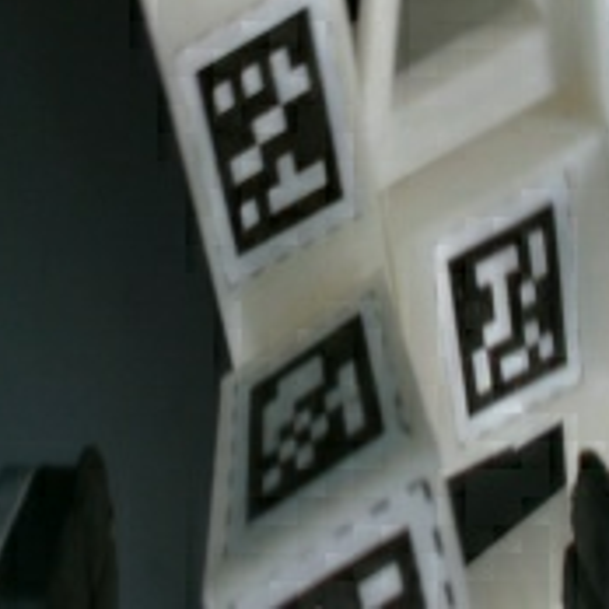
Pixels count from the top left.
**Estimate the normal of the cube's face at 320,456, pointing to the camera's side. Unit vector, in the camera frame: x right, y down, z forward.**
[-0.33, -0.85, -0.42]

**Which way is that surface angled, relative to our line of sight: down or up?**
up

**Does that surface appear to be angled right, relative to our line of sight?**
no

